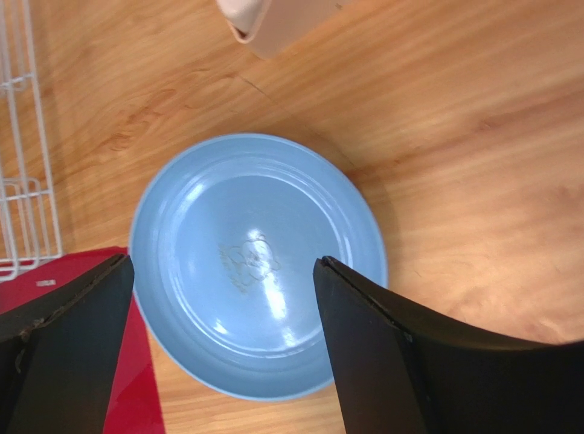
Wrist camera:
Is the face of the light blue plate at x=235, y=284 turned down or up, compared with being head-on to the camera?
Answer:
down
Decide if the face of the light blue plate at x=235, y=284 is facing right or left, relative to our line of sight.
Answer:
left
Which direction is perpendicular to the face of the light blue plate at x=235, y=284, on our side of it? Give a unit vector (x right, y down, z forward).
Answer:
(-0.16, 0.08, -0.98)
